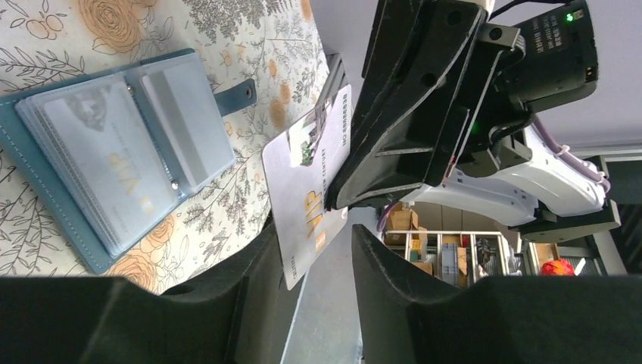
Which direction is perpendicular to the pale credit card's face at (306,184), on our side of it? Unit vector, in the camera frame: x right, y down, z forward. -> [0.83, 0.35, -0.44]
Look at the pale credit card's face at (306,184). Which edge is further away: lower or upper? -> Lower.
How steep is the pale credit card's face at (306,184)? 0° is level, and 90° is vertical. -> 24 deg.
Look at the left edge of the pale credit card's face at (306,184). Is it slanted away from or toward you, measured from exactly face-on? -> Toward.
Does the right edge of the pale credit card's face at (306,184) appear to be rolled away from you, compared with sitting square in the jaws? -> Yes.
